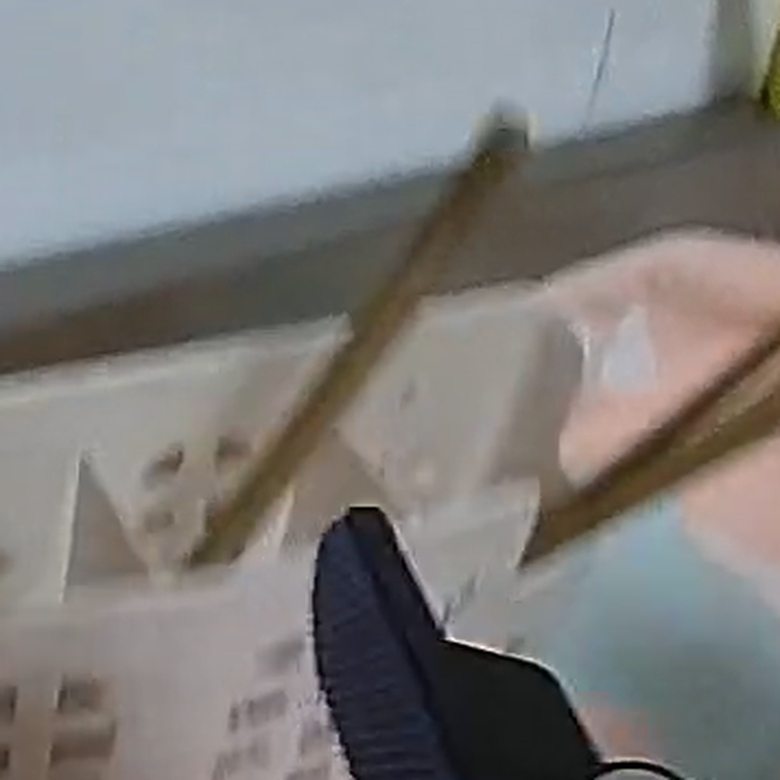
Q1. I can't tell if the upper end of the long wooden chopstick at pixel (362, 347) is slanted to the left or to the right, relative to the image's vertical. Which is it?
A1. To the right

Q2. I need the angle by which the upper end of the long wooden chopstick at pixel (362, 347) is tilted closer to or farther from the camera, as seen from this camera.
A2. 24° closer to the camera

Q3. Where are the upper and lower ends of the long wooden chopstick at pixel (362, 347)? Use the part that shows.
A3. (519, 117) and (197, 572)

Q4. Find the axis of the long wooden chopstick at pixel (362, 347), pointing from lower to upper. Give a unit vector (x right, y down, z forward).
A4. (0.54, -0.74, -0.40)

